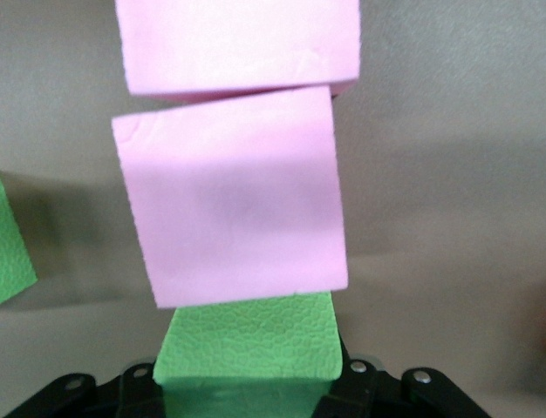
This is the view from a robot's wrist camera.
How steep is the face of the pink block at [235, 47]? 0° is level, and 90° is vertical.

2 deg

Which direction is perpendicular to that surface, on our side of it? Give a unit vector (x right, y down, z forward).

(-0.07, 0.27, -0.96)

